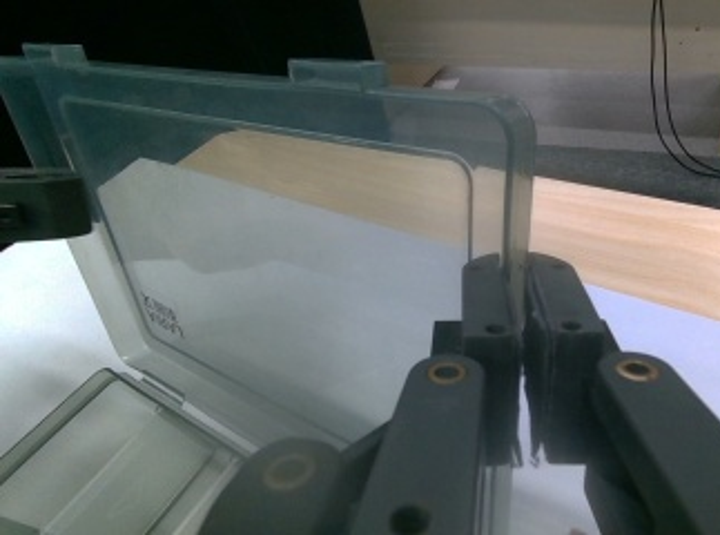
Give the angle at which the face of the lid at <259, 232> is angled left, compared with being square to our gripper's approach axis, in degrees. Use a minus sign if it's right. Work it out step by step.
Normal (right, down, forward): (-0.61, 0.41, -0.68)
Fingers: (0.21, -0.30, 0.93)
Result: 27
